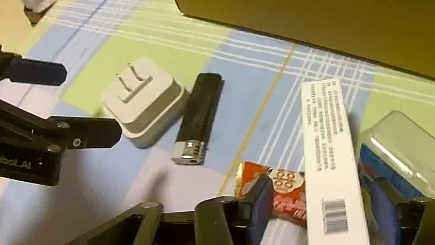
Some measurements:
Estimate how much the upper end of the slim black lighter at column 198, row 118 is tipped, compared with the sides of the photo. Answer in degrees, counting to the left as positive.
-13

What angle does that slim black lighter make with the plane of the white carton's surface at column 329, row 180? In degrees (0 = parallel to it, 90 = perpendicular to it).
13°

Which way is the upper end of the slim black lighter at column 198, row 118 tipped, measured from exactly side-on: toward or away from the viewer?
away

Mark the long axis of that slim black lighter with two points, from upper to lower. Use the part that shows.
column 210, row 71 and column 187, row 166

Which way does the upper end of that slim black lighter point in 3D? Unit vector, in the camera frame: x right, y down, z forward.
[0.17, -0.84, 0.52]

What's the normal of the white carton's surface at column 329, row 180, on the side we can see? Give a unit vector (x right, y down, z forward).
[-0.34, -0.71, -0.61]

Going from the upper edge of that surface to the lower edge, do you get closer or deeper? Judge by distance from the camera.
closer

